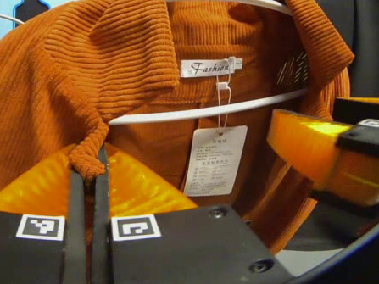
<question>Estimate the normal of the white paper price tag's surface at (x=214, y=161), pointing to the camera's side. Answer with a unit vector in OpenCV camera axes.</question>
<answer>(0.13, 0.33, -0.93)</answer>
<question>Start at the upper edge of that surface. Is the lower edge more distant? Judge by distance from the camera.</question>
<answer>Yes.</answer>
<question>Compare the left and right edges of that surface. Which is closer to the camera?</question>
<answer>The left edge.</answer>
